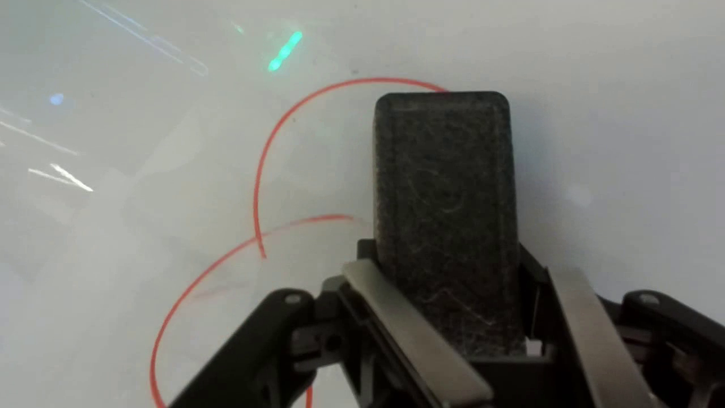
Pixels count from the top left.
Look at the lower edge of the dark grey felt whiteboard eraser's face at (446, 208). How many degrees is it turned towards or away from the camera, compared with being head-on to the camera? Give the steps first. Normal (right, down, forward): (-0.03, -0.08, -1.00)
Result: Towards by 4 degrees
